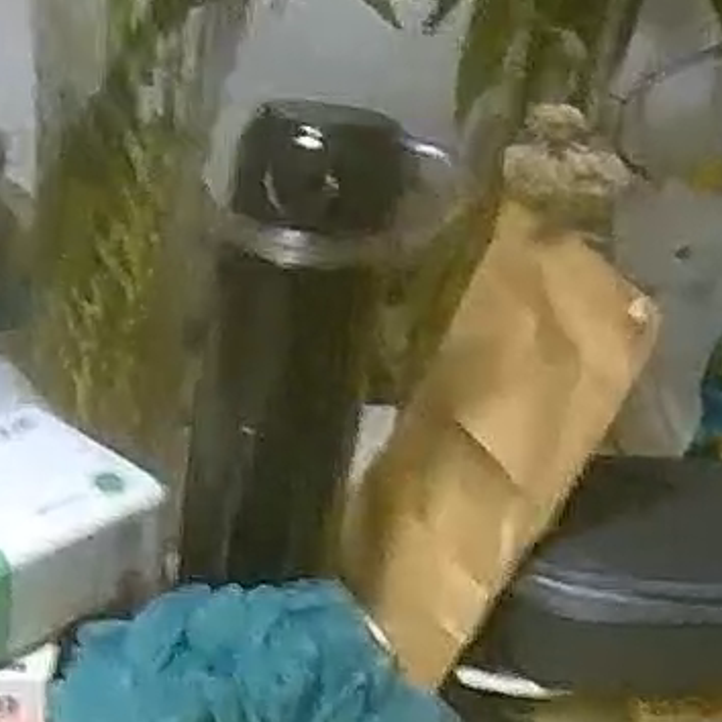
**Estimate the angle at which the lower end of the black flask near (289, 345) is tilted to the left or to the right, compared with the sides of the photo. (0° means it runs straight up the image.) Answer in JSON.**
{"direction": "left", "degrees": 11}

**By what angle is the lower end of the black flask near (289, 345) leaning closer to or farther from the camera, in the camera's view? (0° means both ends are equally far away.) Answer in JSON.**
{"direction": "farther", "degrees": 20}

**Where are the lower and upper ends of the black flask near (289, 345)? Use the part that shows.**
(245, 589) and (339, 104)

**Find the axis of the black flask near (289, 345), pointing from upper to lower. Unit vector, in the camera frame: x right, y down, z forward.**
[-0.19, 0.93, 0.33]

